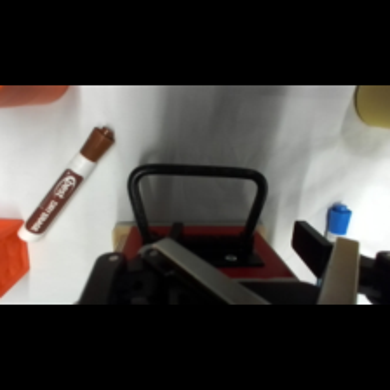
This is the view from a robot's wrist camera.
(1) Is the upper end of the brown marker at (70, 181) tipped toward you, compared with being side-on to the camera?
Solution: Yes
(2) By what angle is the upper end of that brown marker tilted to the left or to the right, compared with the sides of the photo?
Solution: Right by 37°
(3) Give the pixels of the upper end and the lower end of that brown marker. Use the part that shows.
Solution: (109, 129) and (25, 241)
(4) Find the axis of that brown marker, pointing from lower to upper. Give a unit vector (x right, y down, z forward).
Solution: (0.64, -0.76, -0.11)
